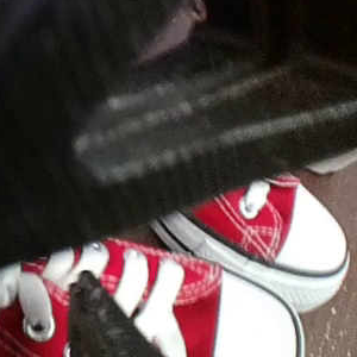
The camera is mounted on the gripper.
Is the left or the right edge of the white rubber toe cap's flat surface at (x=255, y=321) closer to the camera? the left edge
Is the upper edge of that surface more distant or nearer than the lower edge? more distant
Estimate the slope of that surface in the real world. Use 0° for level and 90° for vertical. 3°
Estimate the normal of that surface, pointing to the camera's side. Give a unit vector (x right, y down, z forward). x=0.39, y=-0.61, z=-0.69
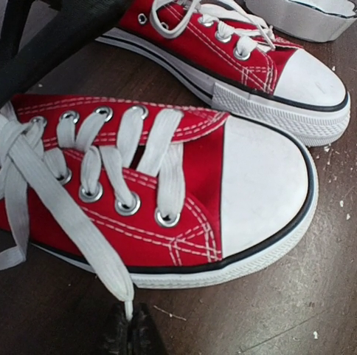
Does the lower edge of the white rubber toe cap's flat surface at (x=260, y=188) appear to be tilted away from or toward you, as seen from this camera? toward me
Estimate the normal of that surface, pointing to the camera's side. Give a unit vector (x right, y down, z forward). x=-0.06, y=-0.34, z=-0.94
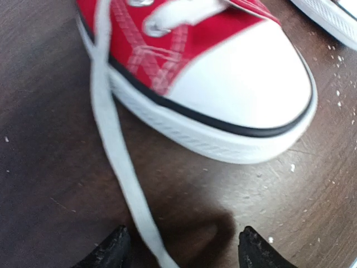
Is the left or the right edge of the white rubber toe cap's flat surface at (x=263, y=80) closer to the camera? the left edge
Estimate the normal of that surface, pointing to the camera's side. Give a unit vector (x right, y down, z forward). x=0.09, y=-0.09, z=-0.99
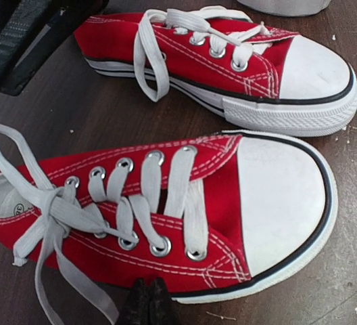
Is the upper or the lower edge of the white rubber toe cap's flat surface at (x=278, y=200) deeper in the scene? the upper edge
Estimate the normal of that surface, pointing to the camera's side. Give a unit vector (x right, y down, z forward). x=-0.32, y=-0.31, z=-0.89
